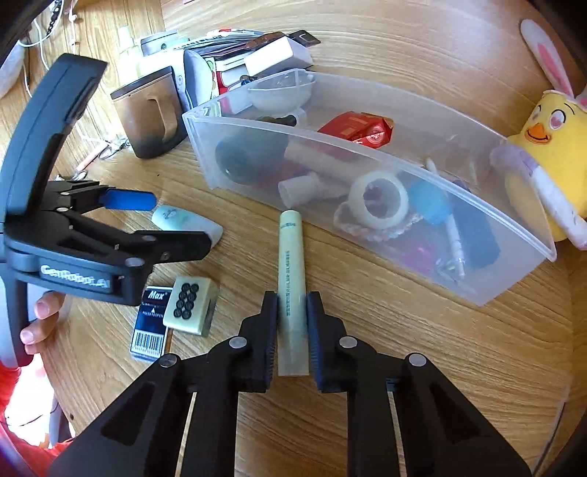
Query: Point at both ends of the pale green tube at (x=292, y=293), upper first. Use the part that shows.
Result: (x=289, y=210) and (x=294, y=376)
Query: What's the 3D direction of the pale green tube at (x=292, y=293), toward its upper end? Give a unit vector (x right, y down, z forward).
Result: (-0.03, -0.78, 0.63)
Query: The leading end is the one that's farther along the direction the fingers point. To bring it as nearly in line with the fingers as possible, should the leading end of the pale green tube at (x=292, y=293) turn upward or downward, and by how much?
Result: turn it downward by 38°
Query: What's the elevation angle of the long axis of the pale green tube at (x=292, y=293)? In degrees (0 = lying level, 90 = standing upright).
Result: 1°
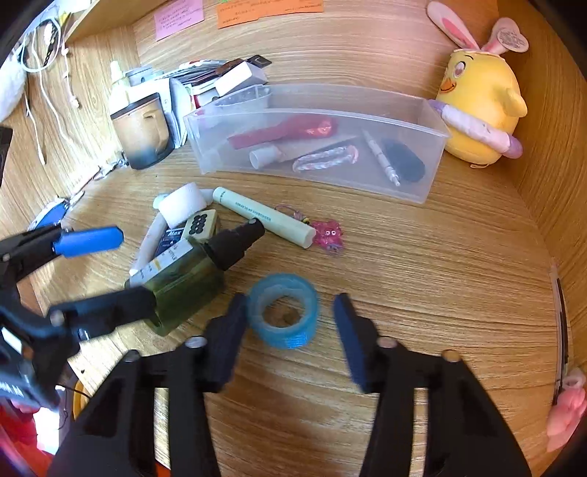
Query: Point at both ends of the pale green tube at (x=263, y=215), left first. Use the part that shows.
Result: (x=213, y=191) and (x=313, y=239)
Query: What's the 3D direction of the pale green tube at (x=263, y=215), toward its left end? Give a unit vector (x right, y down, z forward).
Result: (-0.78, -0.41, 0.47)
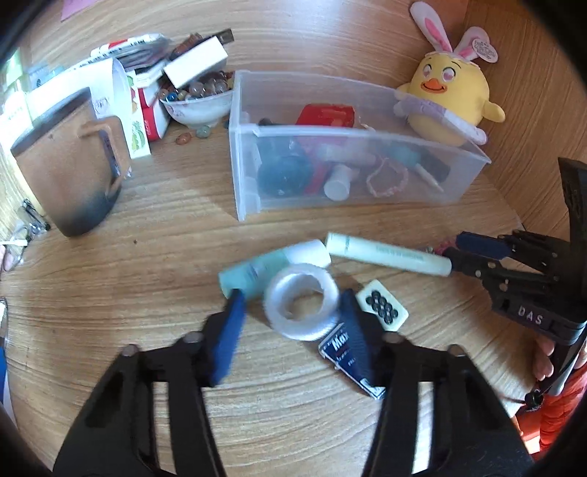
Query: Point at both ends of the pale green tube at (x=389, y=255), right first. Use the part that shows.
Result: (x=451, y=269) and (x=325, y=242)
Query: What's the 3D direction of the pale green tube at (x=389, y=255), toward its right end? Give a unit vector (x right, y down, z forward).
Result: (0.98, 0.21, -0.01)
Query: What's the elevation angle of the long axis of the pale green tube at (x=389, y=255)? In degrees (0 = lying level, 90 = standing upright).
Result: 1°
